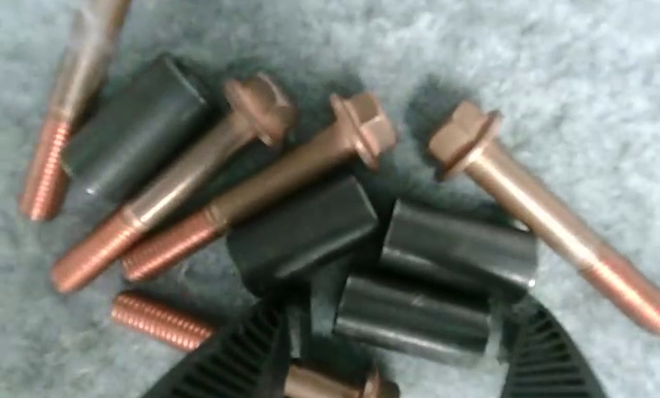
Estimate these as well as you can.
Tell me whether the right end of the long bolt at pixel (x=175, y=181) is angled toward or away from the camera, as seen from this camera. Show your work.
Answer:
Ends: right (x=278, y=87); left (x=59, y=289)
Axis, left to right (right, down, forward): x=0.75, y=-0.62, z=-0.22
Result: Toward the camera.
